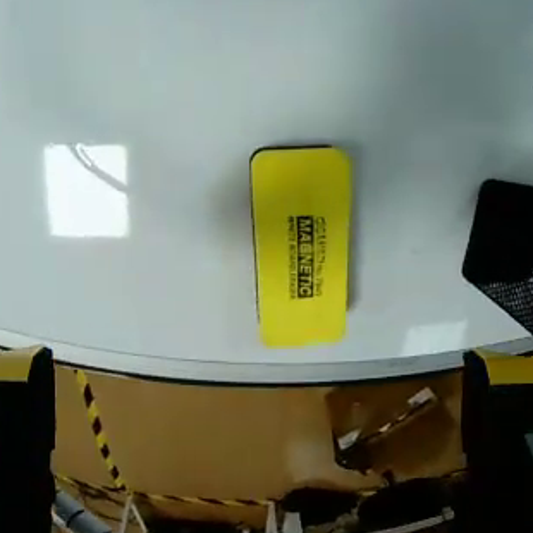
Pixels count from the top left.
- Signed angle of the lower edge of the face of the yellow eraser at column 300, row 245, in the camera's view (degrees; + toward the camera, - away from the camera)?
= -20
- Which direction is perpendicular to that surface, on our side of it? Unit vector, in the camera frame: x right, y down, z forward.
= x=0.03, y=0.39, z=-0.92
